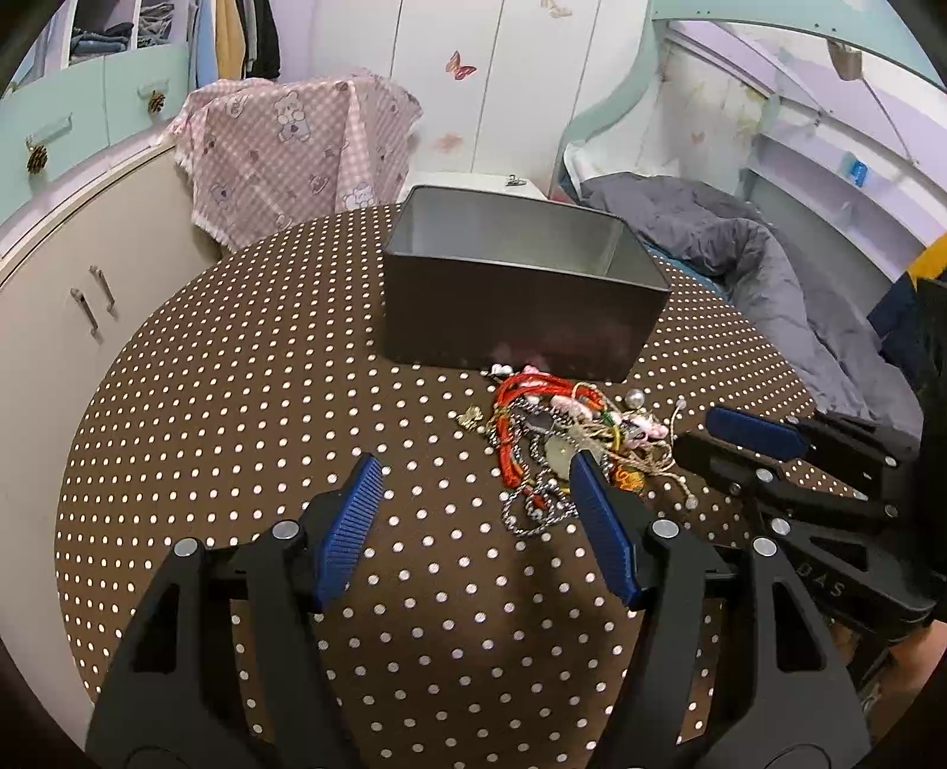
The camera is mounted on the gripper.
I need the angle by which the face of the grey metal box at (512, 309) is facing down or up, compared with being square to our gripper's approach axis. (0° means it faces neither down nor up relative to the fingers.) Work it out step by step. Normal (right, down, forward): [-0.03, 0.75, -0.66]
Fingers: [0.00, -0.31, 0.95]
Result: down by 31°
